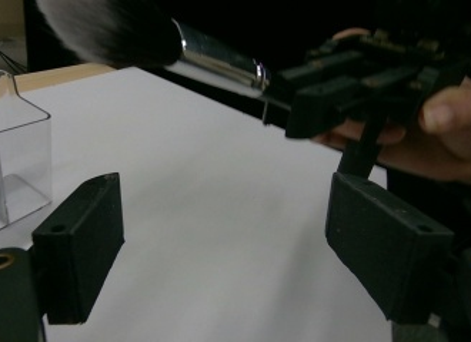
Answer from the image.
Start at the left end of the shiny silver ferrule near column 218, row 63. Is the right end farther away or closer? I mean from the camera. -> Farther away
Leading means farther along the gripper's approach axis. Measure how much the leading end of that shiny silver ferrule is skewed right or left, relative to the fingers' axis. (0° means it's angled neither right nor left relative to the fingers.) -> 39° right
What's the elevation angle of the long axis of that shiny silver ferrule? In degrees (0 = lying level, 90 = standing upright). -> 16°
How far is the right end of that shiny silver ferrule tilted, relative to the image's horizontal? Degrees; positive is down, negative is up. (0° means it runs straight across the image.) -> 24
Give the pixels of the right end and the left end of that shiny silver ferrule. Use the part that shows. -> column 267, row 85 and column 168, row 40
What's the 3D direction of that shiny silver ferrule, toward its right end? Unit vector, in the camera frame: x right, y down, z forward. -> (0.53, -0.01, 0.85)
